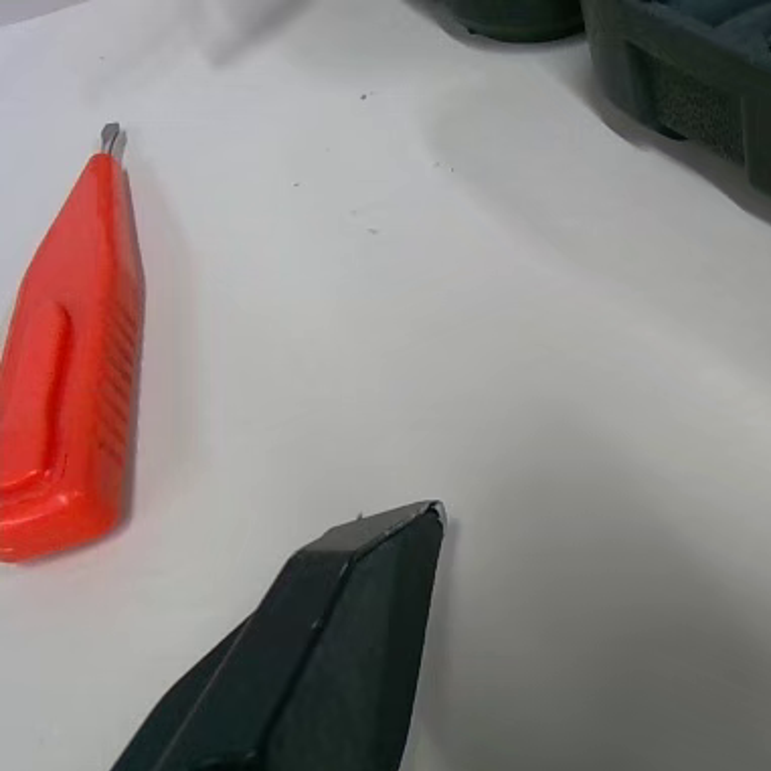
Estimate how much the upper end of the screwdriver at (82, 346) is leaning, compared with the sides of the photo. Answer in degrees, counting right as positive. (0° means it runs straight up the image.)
6

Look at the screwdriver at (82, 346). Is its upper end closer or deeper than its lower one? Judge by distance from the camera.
Deeper.

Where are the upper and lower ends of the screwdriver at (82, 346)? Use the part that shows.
(105, 121) and (60, 562)

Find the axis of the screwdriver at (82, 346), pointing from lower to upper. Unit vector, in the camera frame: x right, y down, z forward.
[-0.13, -0.68, 0.72]

